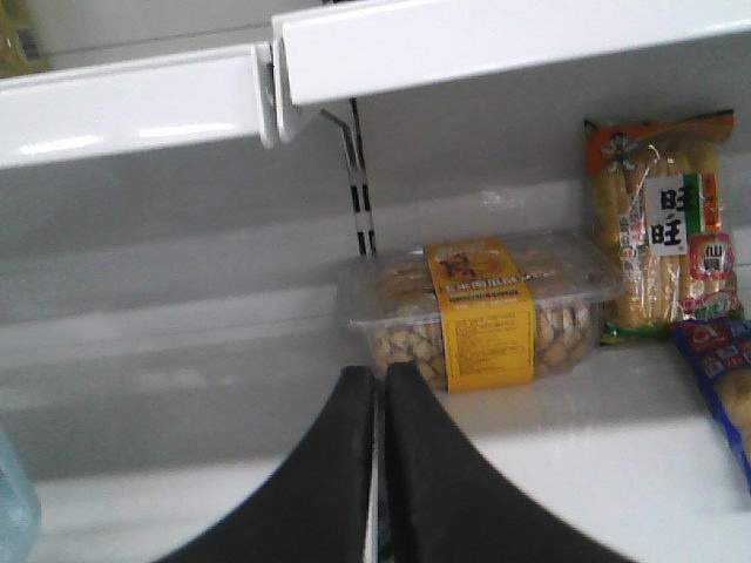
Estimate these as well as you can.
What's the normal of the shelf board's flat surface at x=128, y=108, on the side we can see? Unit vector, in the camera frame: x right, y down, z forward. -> (-0.05, 0.04, -1.00)
